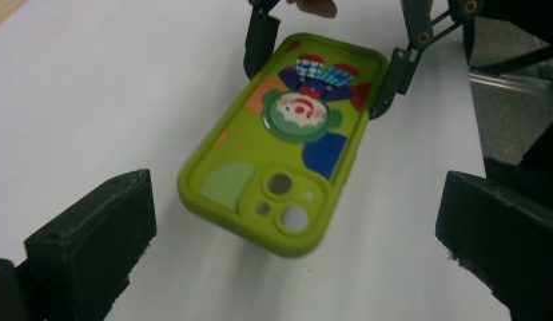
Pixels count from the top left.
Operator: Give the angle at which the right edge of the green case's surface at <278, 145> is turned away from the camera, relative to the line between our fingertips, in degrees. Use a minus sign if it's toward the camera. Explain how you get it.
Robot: Normal (right, down, forward): [0.03, -0.56, -0.83]
Line between the fingertips: [1.00, 0.00, 0.02]
Result: 1
